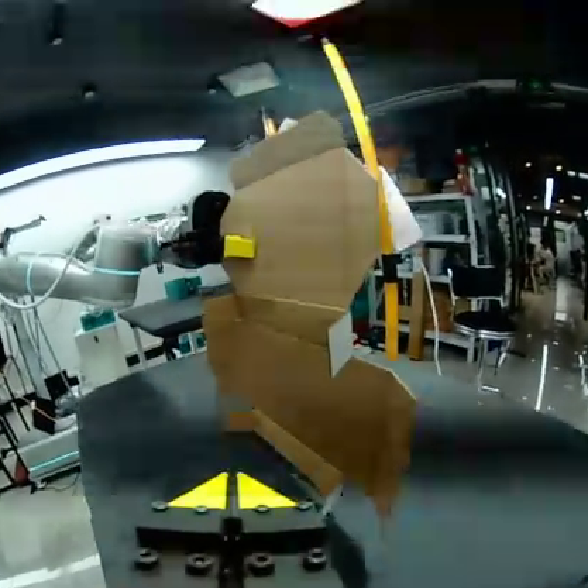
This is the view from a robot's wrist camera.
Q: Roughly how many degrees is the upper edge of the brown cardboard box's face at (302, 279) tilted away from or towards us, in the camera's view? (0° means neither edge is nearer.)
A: 3 degrees towards us
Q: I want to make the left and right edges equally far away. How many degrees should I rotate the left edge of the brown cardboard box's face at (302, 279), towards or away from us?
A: turn it 48 degrees towards us
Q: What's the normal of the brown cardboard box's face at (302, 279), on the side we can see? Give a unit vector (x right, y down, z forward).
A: (-0.76, 0.06, -0.64)
